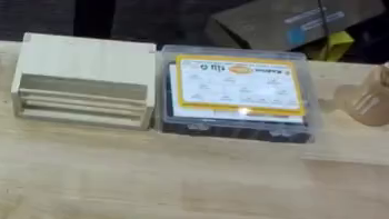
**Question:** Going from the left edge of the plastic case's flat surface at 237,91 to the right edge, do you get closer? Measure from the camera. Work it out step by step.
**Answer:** Normal (right, down, forward): [0.27, -0.61, -0.74]
Result: No

